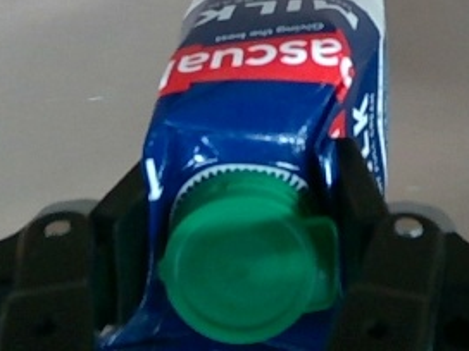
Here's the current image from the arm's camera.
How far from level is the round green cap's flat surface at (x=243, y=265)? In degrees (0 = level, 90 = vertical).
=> 2 deg
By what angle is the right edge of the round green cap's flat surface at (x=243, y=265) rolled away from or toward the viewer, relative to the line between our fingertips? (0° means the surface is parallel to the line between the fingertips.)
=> 0 deg
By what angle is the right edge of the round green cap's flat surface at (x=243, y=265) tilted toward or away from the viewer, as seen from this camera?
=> 5 deg toward the viewer
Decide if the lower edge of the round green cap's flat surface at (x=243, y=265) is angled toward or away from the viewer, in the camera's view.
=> Away from the viewer
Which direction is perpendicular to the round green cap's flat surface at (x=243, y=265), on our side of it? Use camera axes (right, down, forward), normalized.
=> (-0.10, 0.36, -0.93)
